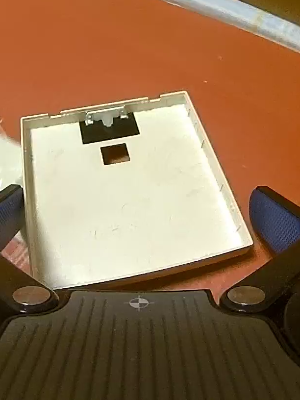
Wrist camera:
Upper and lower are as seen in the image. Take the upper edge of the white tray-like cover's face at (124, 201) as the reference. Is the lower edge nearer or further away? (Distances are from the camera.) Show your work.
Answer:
Normal (right, down, forward): x=0.02, y=-0.40, z=-0.92
Result: nearer
